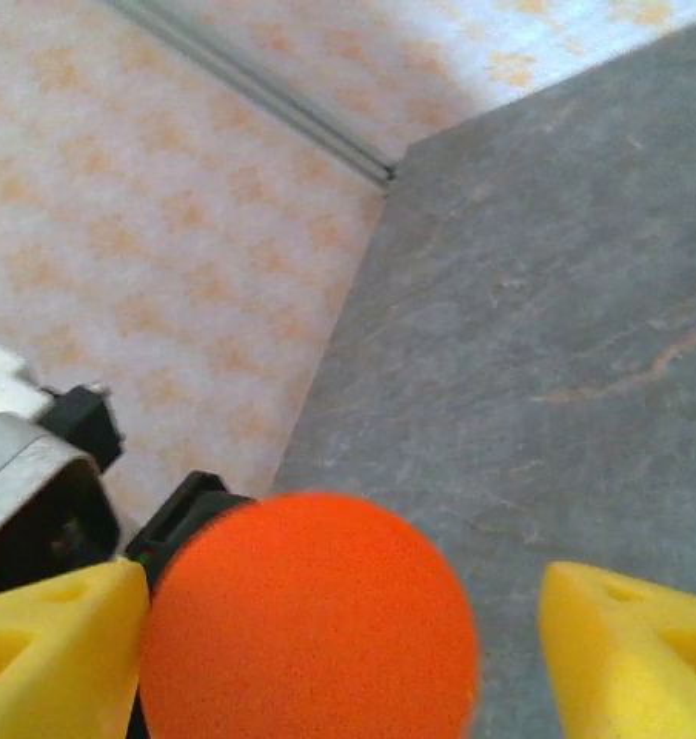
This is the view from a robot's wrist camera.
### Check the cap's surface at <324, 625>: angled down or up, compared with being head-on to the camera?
Up

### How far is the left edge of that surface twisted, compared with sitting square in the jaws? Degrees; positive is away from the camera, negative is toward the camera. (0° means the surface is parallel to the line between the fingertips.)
-1

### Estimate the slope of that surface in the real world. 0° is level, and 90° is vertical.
53 degrees

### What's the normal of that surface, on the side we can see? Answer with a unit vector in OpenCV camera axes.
x=0.01, y=-0.58, z=-0.81

